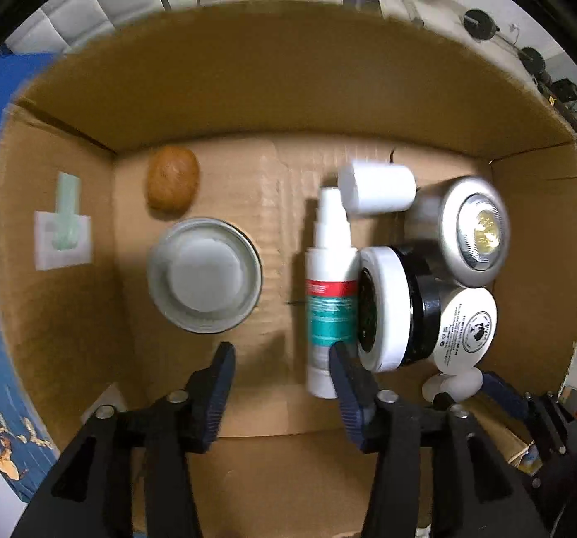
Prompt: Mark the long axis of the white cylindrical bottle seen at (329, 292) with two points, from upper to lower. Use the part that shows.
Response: (335, 187) and (317, 397)

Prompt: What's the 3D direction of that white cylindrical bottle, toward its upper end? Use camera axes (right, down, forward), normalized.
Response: x=0.05, y=-0.99, z=-0.12

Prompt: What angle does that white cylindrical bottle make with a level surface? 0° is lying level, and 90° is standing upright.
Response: 1°

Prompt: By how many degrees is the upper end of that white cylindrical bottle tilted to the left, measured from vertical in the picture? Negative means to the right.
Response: -5

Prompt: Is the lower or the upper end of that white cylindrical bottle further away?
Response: the lower end

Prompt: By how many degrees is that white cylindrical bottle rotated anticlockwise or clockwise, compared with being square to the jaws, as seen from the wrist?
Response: clockwise by 2°

